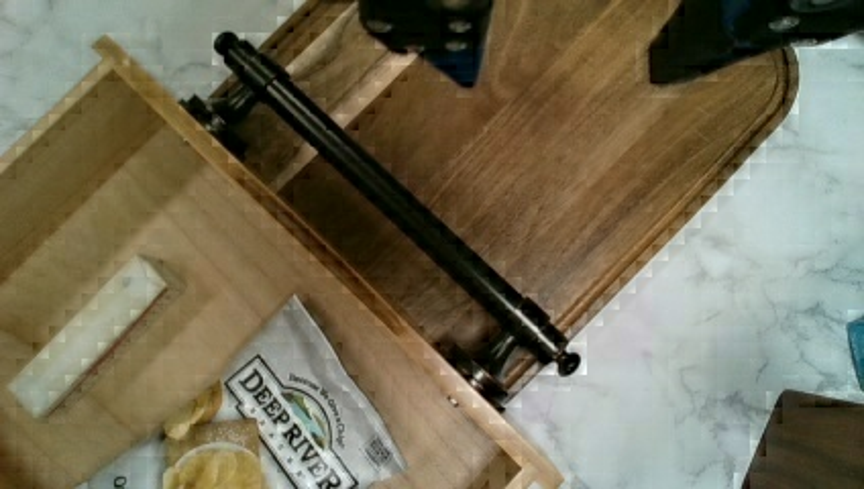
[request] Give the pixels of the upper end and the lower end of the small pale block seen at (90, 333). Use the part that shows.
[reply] (155, 267) and (20, 406)
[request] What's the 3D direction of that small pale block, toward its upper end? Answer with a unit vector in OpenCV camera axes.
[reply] [0.66, -0.74, 0.13]
